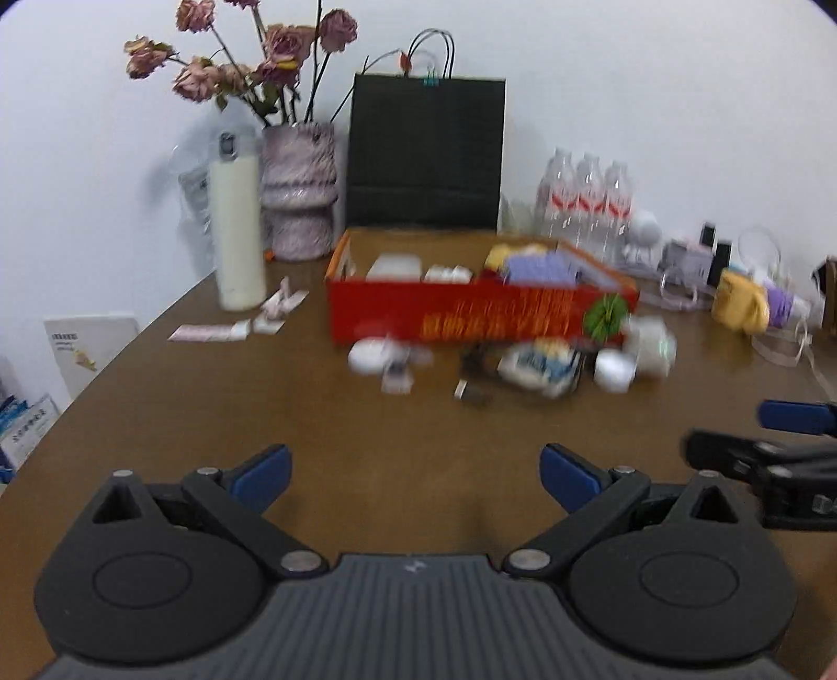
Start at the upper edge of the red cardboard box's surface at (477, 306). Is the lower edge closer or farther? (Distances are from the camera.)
Farther
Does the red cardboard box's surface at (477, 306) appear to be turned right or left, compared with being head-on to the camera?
Right
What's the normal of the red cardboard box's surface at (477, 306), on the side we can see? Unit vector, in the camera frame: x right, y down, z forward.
x=0.08, y=0.48, z=-0.87
